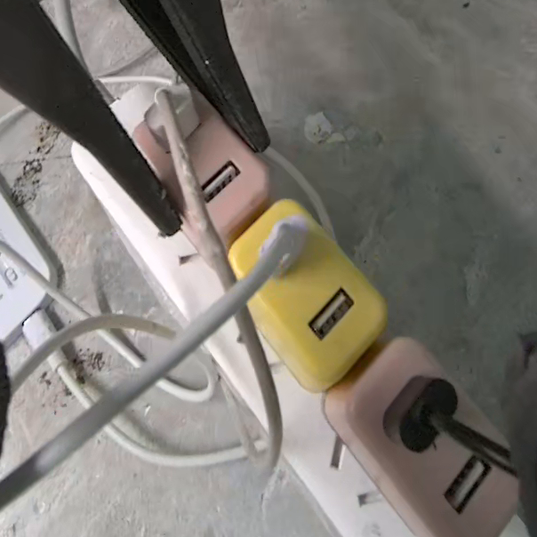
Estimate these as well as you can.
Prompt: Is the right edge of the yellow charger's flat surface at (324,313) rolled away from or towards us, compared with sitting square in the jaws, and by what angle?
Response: 1 degree away

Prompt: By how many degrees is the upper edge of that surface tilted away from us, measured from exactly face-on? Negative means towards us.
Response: 9

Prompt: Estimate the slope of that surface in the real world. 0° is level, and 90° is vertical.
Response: 13 degrees

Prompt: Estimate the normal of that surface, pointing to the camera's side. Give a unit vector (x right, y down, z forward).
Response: (0.05, -0.21, -0.98)

